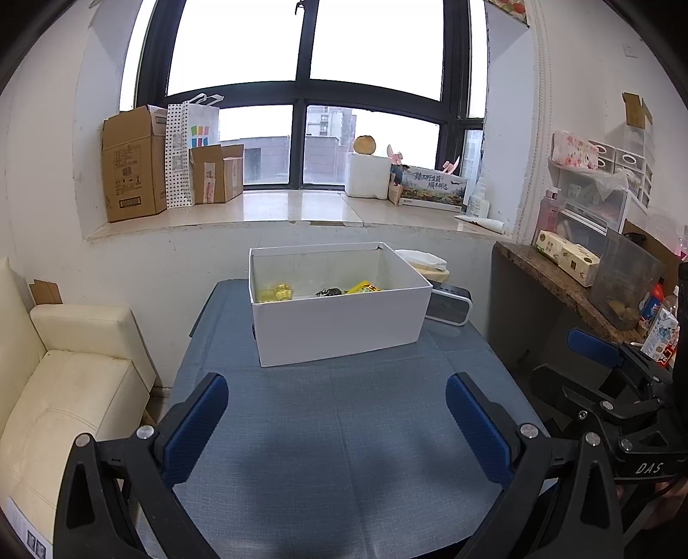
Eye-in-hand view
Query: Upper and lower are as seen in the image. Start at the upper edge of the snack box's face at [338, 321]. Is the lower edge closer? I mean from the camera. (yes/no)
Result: no
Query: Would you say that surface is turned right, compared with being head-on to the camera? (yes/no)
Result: yes
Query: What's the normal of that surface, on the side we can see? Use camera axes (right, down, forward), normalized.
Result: [0.31, 0.46, -0.83]
